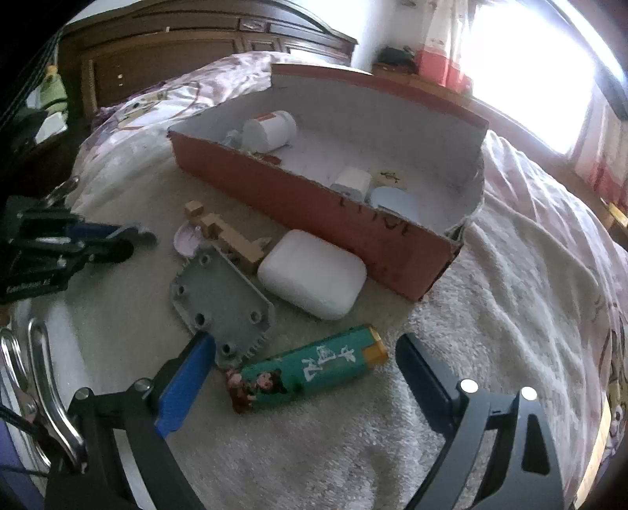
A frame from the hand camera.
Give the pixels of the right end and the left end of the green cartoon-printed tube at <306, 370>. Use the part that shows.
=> <381, 339> and <228, 395>
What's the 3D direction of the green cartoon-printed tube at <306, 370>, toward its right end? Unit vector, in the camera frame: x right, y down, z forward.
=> [0.92, -0.26, 0.29]
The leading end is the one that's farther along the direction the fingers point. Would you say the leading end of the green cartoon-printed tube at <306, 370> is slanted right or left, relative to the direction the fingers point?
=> Right.
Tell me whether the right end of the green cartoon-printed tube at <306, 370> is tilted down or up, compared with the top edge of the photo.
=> Up.
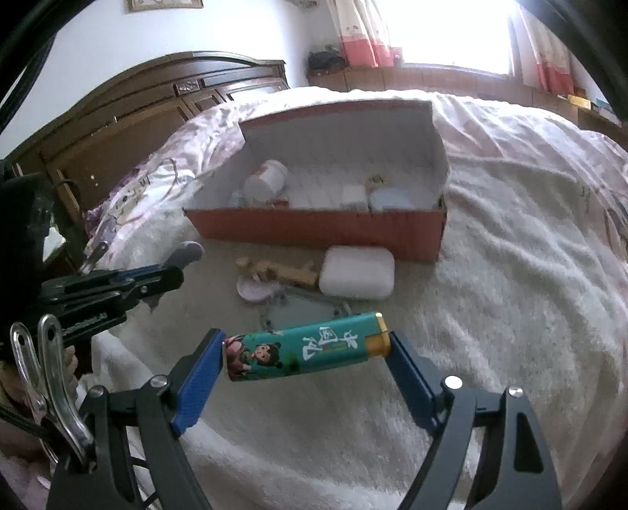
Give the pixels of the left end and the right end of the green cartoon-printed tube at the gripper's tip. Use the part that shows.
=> <225, 361> and <388, 332>
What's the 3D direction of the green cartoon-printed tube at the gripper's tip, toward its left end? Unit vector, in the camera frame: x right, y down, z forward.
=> [-0.98, 0.17, -0.09]
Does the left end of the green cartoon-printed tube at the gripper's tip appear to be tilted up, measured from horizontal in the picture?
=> No.
